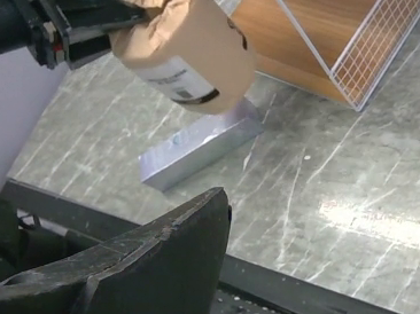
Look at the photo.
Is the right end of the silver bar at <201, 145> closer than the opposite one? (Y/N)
Y
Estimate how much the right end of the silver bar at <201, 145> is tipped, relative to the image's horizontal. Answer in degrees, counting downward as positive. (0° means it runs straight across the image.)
-27
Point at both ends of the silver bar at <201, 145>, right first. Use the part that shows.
<260, 115> and <139, 177>
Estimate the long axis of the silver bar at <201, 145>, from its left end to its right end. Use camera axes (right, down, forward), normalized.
[0.81, -0.42, -0.41]
